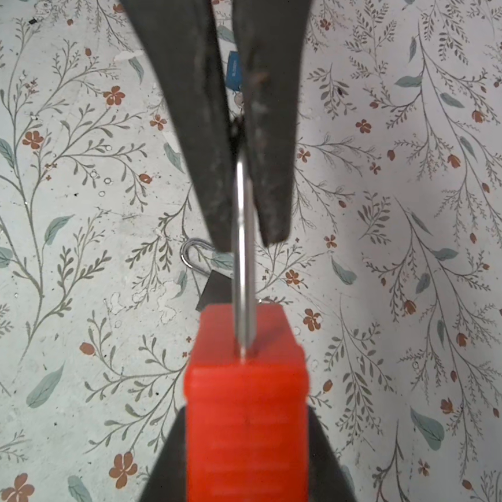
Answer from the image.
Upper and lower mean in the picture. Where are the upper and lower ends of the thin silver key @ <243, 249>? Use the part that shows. <242, 145> and <245, 358>
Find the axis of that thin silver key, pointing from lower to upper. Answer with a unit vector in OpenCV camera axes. (-0.01, -0.99, -0.14)
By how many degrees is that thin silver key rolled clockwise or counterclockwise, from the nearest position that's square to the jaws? CCW by 1 deg.
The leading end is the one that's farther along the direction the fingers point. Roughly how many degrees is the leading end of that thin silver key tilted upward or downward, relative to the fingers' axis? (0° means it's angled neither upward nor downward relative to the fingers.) Up by 65 deg.
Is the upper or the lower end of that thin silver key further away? Lower.
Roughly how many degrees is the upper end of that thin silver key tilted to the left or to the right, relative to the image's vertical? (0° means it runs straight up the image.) Left by 1 deg.
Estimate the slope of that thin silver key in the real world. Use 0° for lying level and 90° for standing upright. 23 deg.
